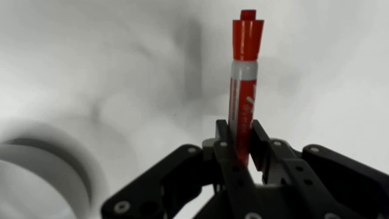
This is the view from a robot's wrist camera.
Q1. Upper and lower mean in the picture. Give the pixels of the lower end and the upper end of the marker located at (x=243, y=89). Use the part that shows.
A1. (x=238, y=164) and (x=248, y=9)

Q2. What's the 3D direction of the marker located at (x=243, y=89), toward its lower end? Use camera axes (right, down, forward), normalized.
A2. (0.02, 0.93, 0.37)

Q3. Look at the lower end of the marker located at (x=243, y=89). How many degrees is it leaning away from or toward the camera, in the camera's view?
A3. 18 deg away

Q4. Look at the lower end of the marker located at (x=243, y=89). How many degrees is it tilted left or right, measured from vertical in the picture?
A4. 4 deg left

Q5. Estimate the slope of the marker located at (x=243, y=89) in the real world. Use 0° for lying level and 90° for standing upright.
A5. 2 deg

